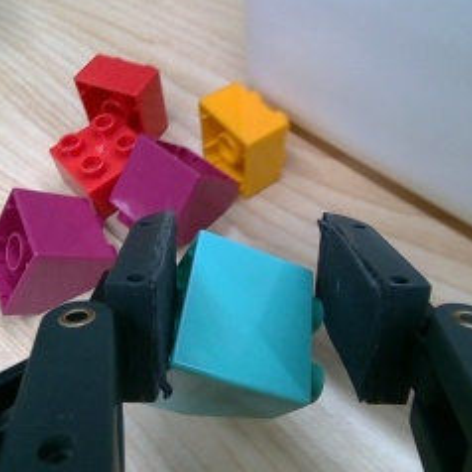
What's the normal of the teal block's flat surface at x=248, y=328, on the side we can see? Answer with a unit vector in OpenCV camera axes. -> [0.28, -0.58, -0.76]
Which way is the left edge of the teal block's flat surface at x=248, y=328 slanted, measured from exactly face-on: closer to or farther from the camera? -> closer to the camera
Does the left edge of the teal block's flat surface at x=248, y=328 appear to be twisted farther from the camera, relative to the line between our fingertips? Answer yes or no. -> no
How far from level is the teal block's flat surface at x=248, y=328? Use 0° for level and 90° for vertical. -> 17°
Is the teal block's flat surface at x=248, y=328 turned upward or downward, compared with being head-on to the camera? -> upward
